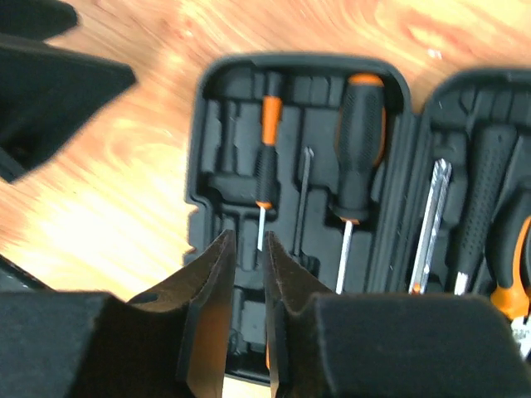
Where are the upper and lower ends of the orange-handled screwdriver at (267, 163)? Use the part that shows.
(274, 72) and (260, 250)
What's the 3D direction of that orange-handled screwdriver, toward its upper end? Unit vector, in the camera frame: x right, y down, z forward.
x=0.08, y=-0.96, z=-0.26
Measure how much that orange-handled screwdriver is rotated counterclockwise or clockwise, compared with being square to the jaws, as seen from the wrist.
5 deg CW
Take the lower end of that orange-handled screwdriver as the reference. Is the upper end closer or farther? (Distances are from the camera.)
Closer
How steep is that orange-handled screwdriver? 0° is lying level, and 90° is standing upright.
1 deg
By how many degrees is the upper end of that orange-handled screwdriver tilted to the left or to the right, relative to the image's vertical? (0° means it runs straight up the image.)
5 deg right
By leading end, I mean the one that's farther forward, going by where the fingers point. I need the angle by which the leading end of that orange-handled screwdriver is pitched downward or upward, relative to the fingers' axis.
55 deg up
